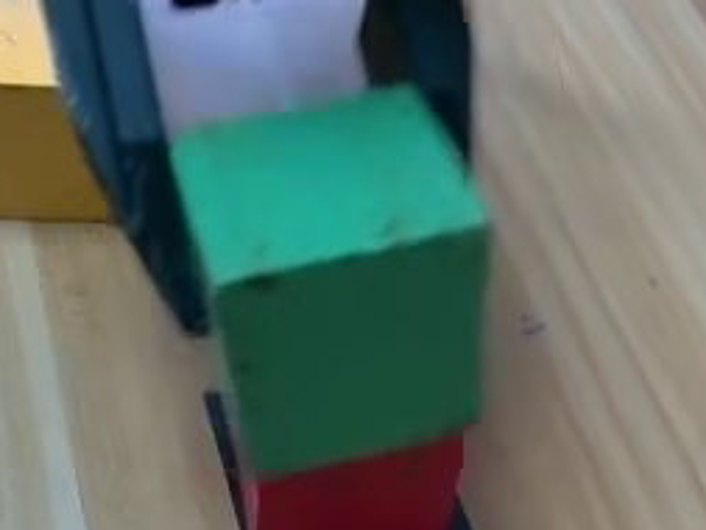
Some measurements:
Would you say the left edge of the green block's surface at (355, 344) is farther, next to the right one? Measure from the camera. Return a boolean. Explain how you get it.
Normal (right, down, forward): x=0.25, y=0.55, z=-0.80
Result: false
